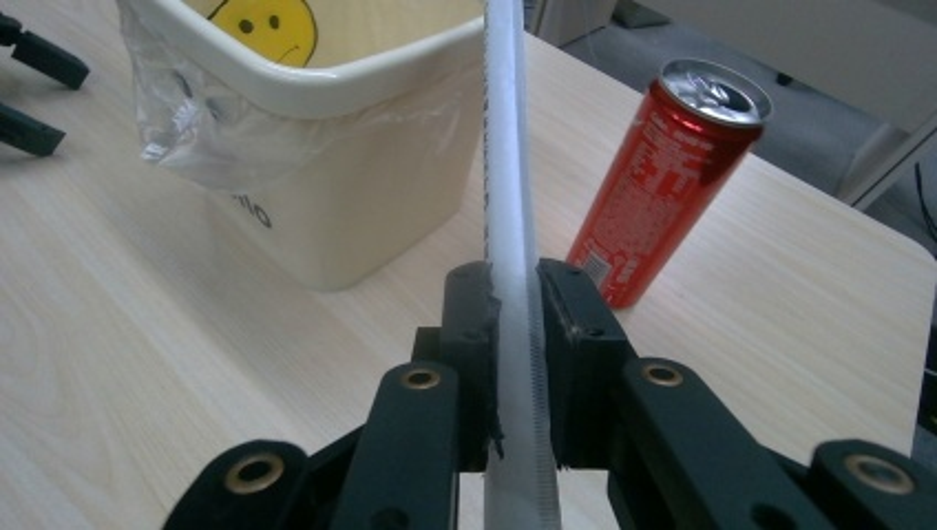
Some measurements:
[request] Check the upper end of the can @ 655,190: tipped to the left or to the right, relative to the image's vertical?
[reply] To the right
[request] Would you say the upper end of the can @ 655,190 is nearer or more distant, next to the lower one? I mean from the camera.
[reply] Nearer
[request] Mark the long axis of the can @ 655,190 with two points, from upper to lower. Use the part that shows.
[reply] 734,71 and 587,292
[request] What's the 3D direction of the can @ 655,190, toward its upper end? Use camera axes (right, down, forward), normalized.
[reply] (0.22, -0.64, -0.74)
